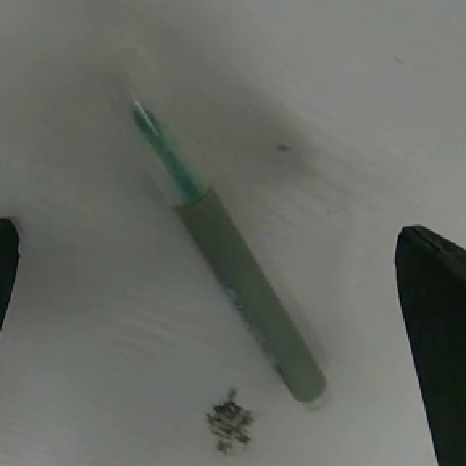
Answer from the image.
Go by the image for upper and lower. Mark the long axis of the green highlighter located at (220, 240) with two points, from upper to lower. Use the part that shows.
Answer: (126, 89) and (318, 399)
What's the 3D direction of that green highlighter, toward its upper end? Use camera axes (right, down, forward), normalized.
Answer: x=-0.45, y=-0.74, z=-0.50
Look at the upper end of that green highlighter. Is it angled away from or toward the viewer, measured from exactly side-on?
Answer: Toward the viewer
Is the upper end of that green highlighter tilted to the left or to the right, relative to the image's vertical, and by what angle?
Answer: 32° to the left
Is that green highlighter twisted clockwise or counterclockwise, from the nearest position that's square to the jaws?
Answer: Counterclockwise
